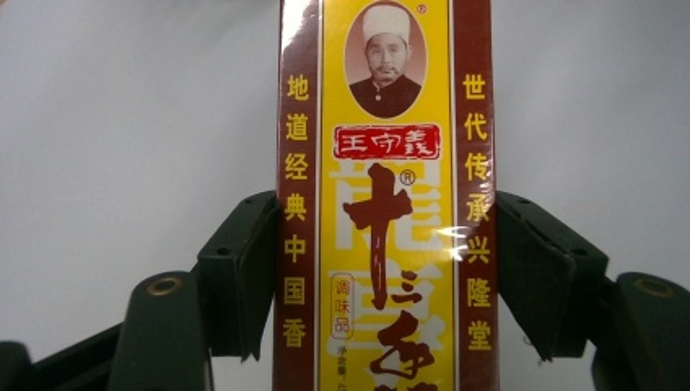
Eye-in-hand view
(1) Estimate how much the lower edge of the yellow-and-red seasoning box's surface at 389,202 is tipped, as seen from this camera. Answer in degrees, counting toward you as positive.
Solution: 3
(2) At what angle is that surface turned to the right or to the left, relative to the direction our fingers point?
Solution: left by 3°
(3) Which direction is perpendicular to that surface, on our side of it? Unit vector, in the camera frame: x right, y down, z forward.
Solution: (-0.05, -0.07, -1.00)
